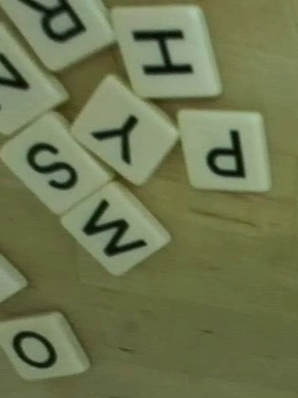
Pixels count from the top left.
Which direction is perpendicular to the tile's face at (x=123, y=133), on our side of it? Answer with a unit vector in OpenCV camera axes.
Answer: (-0.49, 0.30, -0.82)
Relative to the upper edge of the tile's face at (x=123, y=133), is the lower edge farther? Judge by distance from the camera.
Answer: yes
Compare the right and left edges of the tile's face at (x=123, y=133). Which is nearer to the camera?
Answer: the right edge
